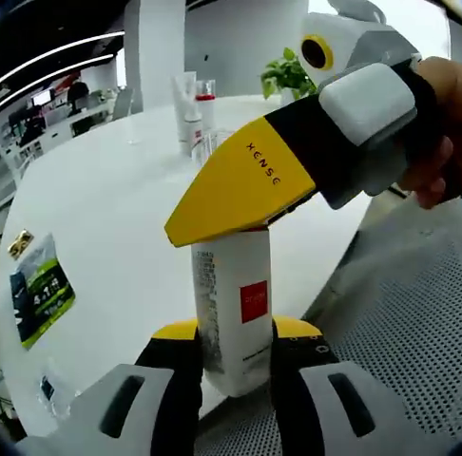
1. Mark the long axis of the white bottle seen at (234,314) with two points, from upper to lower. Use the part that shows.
(228,230) and (242,396)
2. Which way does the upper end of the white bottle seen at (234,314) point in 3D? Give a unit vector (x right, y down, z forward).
(-0.07, -1.00, -0.05)
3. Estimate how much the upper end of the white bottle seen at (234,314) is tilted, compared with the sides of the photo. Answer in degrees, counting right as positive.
-5
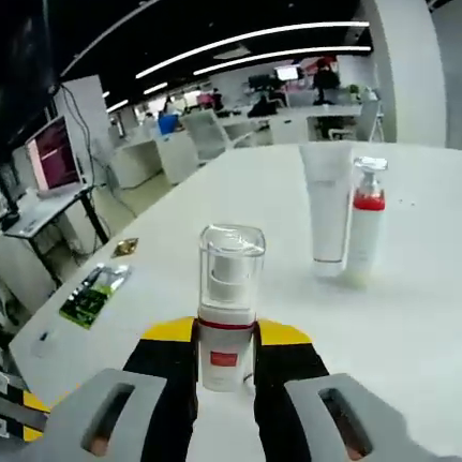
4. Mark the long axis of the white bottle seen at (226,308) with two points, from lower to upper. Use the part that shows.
(220,391) and (231,224)
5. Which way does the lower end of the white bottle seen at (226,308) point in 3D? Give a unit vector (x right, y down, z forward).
(-0.05, 0.97, 0.22)
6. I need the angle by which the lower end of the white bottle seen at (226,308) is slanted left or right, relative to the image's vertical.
Left by 3°.
